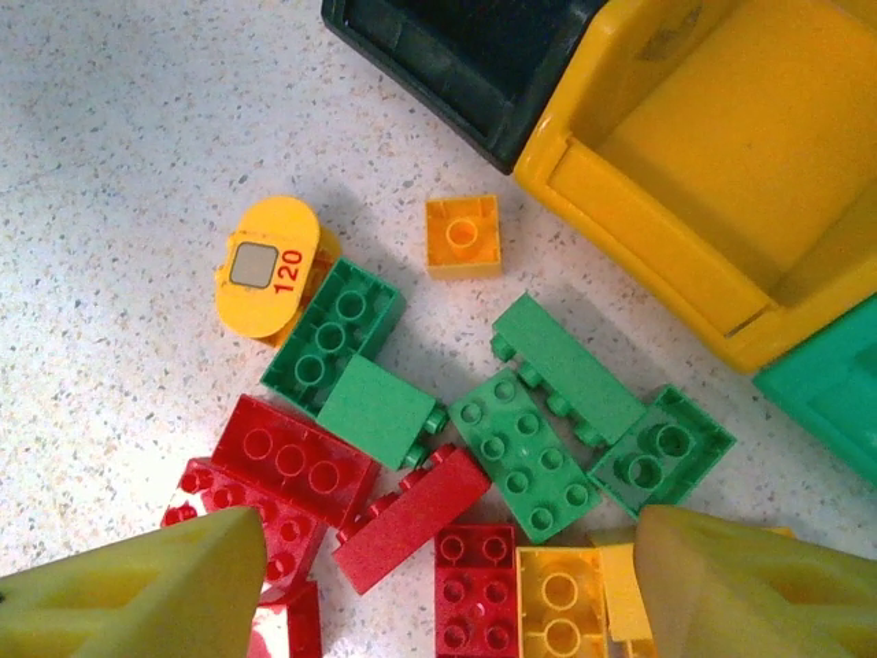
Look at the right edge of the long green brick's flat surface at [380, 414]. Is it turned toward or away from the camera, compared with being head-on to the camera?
toward the camera

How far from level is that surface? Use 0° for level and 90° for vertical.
1°

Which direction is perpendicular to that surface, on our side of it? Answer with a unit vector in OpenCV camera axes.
x=-0.13, y=-0.19, z=-0.97

